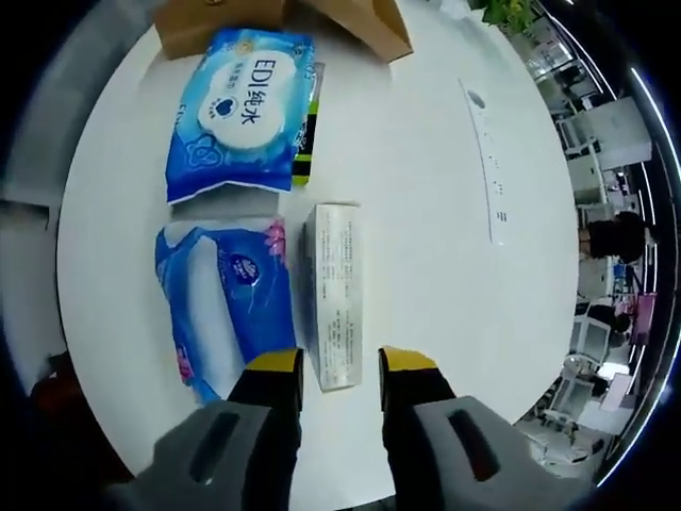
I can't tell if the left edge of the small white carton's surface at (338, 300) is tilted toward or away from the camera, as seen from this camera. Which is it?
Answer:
toward the camera
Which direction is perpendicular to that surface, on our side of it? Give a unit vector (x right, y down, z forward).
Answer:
x=0.33, y=-0.02, z=-0.94
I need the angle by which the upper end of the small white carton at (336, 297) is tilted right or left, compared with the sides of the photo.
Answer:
left by 2°
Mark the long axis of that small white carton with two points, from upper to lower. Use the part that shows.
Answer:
(333, 203) and (340, 390)
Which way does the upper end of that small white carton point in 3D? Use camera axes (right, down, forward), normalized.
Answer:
x=-0.03, y=-1.00, z=0.00
